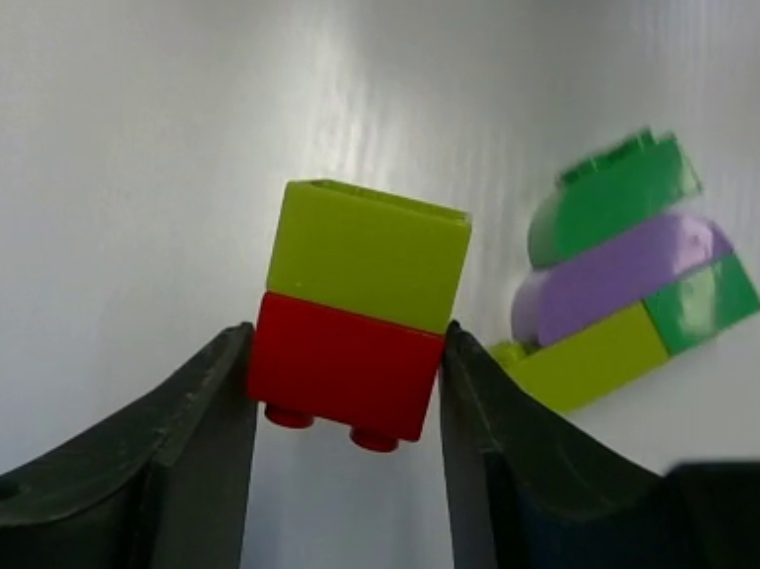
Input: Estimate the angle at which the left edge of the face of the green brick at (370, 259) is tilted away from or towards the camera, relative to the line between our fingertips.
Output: away from the camera by 5°
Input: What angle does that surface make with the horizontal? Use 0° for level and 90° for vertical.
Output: 11°
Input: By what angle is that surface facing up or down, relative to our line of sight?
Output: down by 3°
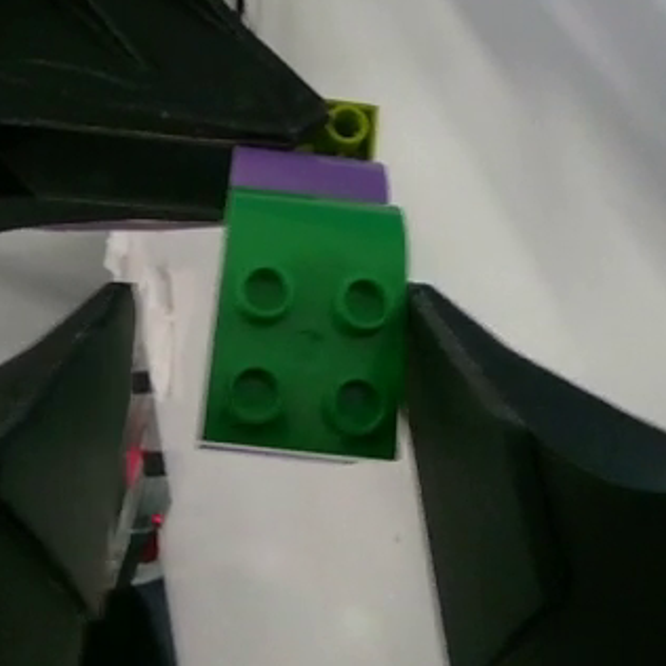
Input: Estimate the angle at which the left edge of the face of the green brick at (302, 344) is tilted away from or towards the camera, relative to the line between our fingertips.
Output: 0°
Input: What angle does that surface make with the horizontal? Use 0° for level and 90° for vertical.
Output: 70°
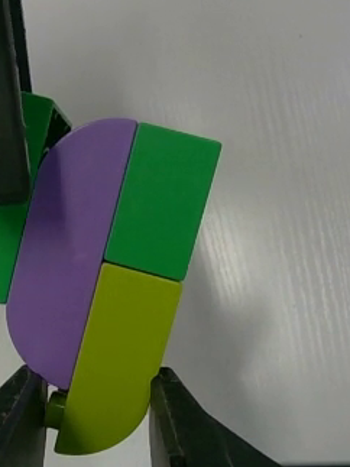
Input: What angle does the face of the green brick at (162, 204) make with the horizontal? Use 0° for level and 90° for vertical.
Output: 20°
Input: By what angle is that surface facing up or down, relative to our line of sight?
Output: up by 5°
